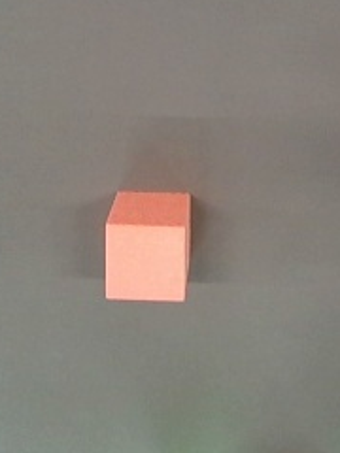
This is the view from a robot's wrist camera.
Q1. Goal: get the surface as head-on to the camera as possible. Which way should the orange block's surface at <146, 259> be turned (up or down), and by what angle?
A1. Turn it up by 27°.

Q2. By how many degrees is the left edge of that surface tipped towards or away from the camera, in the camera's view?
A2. Away from the camera by 6°.

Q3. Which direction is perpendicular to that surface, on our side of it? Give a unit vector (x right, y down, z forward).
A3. [-0.07, 0.41, -0.91]

